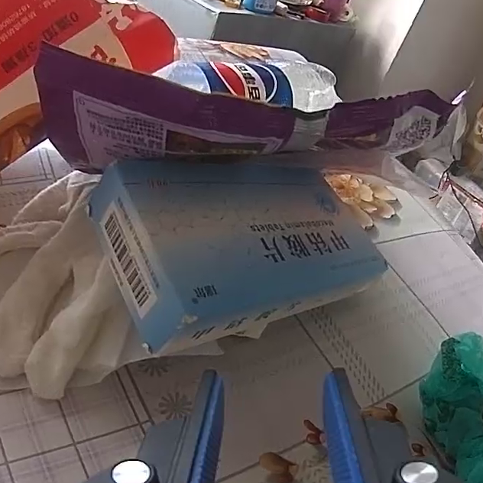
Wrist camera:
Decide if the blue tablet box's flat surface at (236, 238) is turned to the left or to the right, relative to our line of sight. right
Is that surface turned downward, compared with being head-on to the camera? nope
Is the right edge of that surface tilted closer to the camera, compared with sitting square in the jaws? nope
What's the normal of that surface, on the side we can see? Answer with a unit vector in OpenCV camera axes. x=0.53, y=-0.58, z=-0.62
